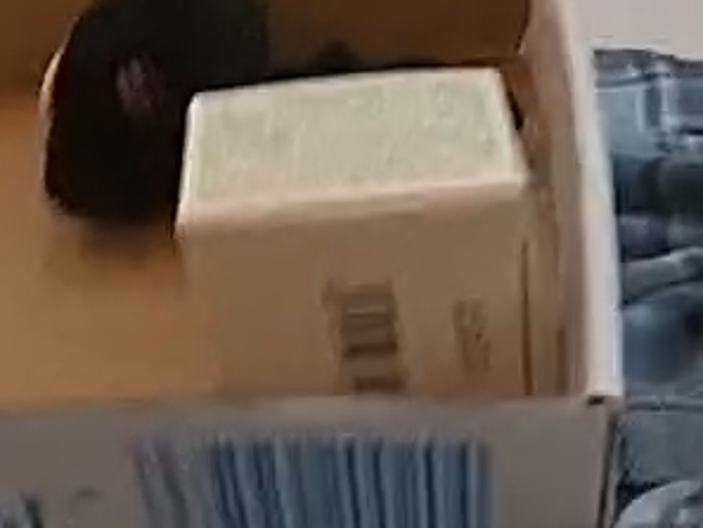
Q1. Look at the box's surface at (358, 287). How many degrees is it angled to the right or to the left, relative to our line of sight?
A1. 3 deg left

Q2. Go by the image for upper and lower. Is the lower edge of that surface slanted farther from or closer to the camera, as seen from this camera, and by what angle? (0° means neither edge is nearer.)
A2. 30 deg farther

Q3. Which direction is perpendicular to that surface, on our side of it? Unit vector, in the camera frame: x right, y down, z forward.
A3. x=-0.04, y=0.48, z=-0.88

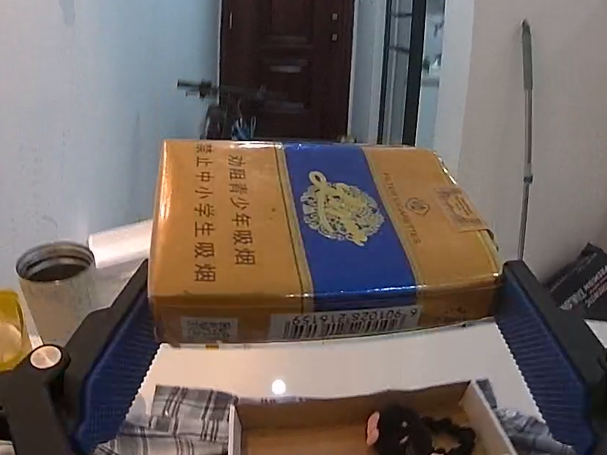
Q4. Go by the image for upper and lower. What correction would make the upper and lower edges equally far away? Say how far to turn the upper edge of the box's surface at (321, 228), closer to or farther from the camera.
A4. turn it 41 deg closer to the camera

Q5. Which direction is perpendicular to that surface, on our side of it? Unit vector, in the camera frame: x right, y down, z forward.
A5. x=0.14, y=-0.65, z=-0.75

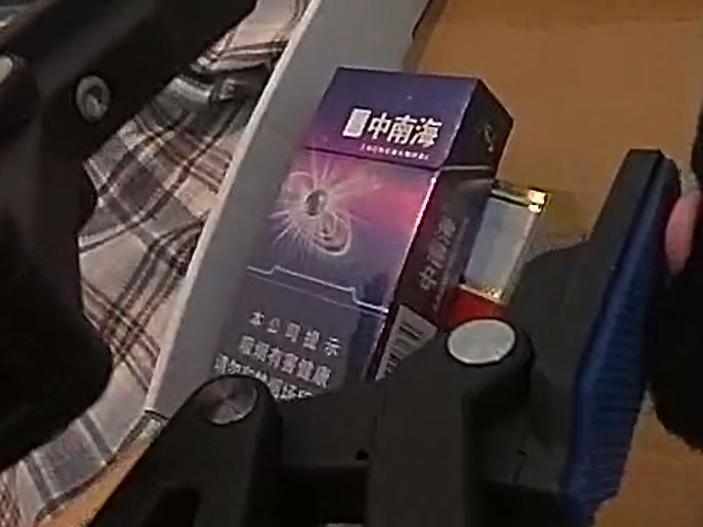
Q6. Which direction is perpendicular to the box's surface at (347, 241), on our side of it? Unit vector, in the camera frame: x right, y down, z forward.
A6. x=-0.59, y=-0.40, z=-0.71

